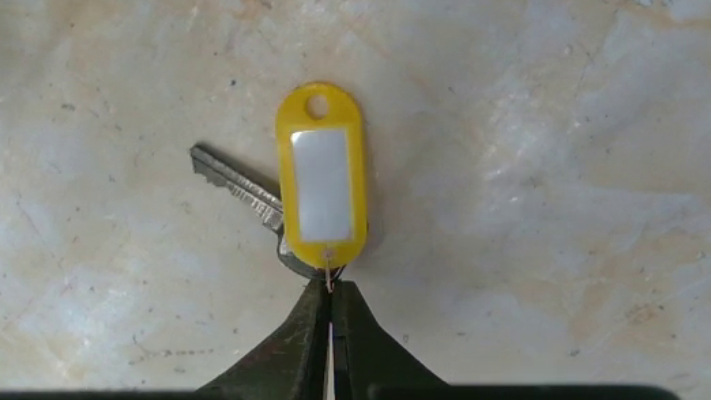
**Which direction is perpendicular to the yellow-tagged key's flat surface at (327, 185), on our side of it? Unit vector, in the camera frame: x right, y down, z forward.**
[0.00, 0.28, -0.96]

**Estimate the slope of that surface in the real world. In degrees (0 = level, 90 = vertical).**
9 degrees

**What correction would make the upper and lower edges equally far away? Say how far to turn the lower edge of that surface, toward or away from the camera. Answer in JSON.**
{"turn": "toward", "degrees": 15}

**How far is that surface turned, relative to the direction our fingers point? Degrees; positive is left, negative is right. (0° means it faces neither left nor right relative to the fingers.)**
2

